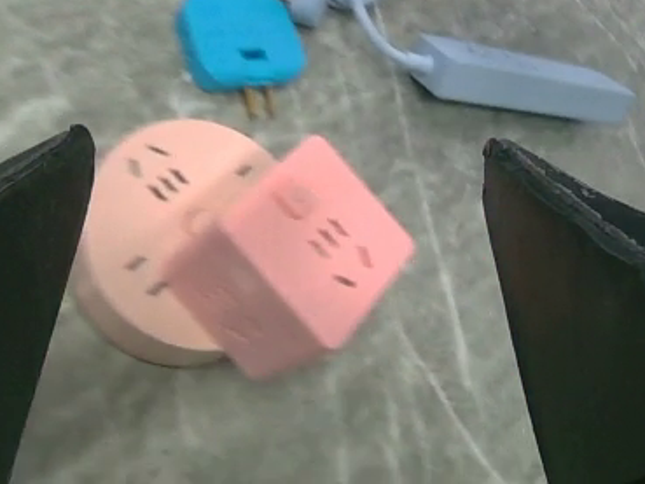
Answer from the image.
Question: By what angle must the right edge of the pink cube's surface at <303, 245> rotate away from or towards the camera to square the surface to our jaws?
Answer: turn it 29 deg towards the camera

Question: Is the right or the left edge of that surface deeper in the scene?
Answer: right

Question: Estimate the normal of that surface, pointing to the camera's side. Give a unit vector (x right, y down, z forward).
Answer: [0.49, -0.32, -0.81]

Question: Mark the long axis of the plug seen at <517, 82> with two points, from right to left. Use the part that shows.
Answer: <632, 106> and <410, 61>

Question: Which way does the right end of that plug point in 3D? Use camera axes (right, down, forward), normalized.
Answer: [0.87, 0.04, 0.49]

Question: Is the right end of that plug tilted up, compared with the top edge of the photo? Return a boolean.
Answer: false

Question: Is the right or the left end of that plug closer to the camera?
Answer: left

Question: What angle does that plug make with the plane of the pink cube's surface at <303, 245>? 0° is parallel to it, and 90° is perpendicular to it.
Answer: 1 deg

